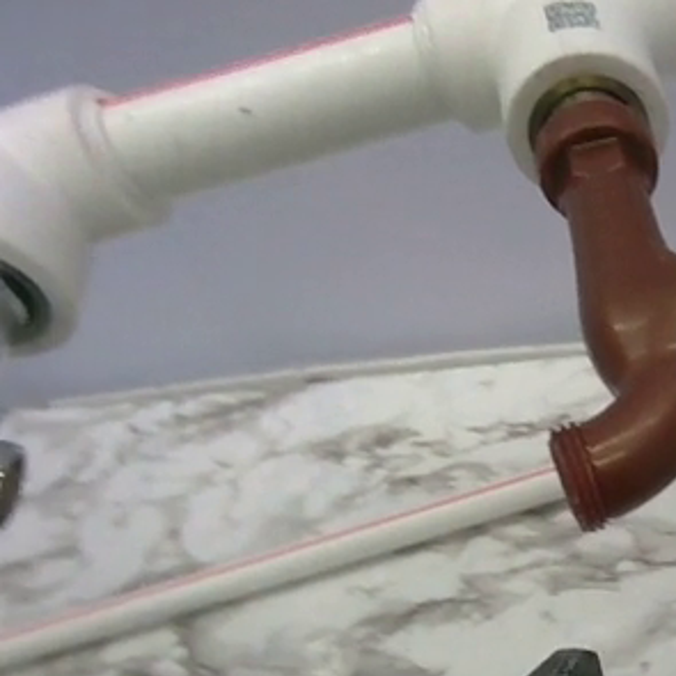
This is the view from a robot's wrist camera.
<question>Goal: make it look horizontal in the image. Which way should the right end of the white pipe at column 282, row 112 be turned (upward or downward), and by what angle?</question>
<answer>turn it 16° down</answer>
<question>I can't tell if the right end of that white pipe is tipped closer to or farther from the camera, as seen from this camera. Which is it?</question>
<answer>closer</answer>
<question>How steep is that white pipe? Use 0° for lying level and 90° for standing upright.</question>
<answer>2°</answer>
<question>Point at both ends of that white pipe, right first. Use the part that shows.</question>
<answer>column 433, row 67 and column 117, row 159</answer>
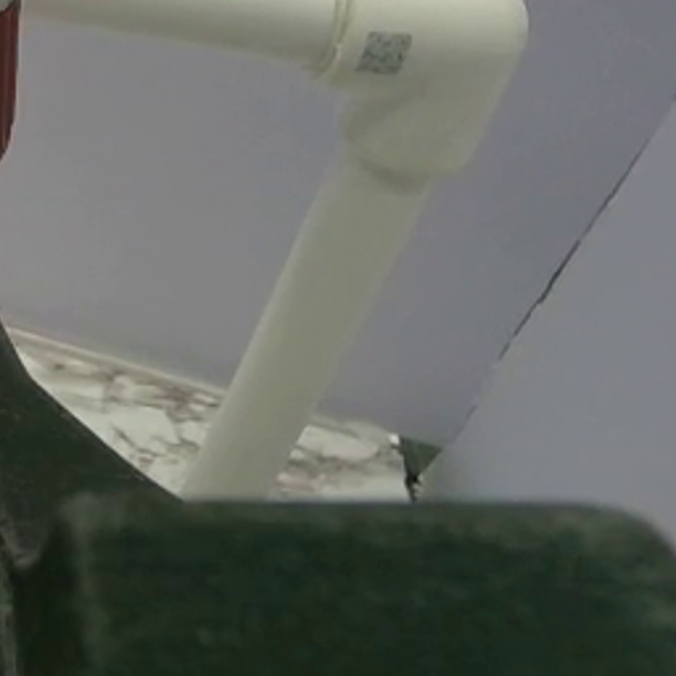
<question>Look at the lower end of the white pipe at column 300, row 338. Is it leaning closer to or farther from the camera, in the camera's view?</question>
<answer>farther</answer>
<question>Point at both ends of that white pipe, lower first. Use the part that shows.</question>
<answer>column 215, row 510 and column 386, row 164</answer>
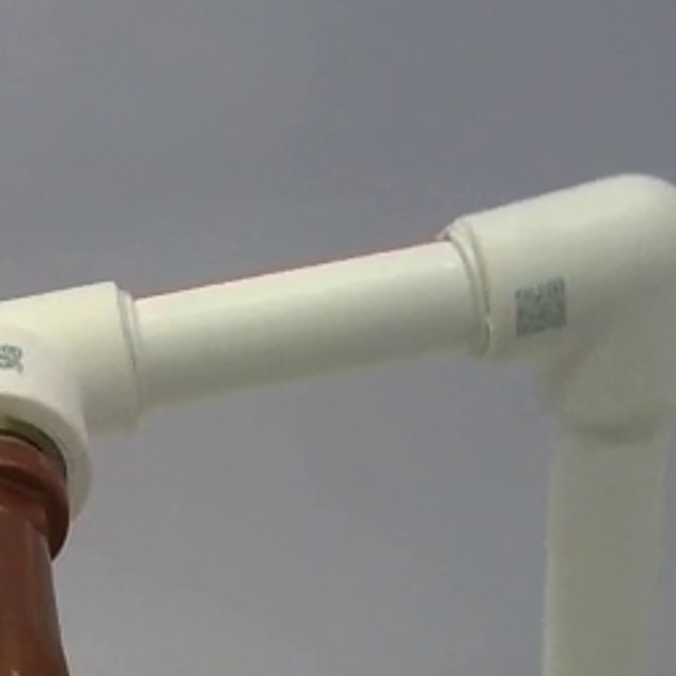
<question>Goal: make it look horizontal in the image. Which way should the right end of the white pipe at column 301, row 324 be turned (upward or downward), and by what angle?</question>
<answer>turn it 12° down</answer>
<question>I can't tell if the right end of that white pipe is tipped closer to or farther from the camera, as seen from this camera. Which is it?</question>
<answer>farther</answer>
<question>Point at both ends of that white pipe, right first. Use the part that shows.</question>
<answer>column 477, row 286 and column 138, row 360</answer>
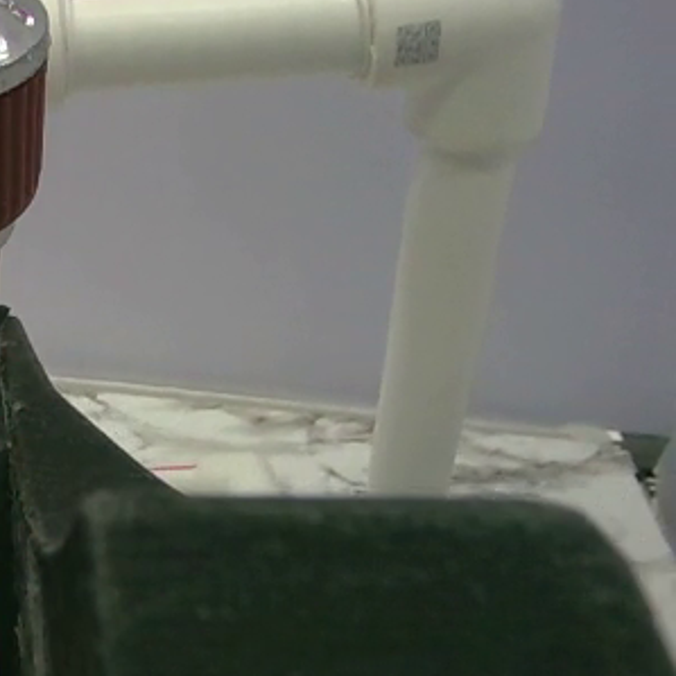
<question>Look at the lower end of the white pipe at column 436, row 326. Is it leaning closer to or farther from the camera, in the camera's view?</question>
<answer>farther</answer>
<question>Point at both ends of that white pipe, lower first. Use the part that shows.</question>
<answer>column 403, row 499 and column 467, row 154</answer>
